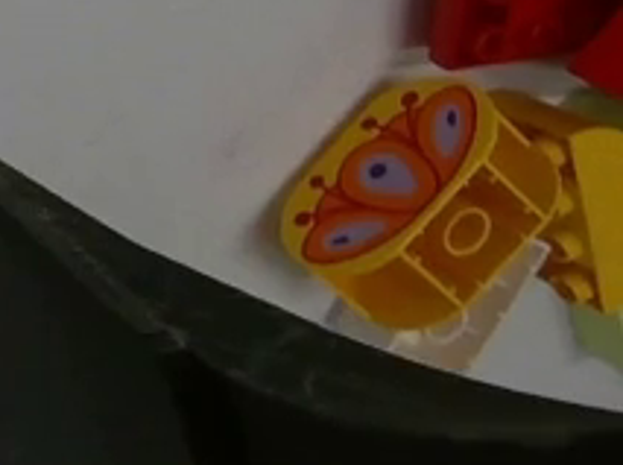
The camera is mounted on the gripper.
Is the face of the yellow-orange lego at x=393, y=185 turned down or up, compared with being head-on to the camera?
up
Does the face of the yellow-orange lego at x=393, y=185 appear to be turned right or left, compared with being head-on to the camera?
left
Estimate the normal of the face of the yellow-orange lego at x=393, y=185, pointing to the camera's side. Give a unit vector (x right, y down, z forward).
[-0.50, -0.48, -0.72]
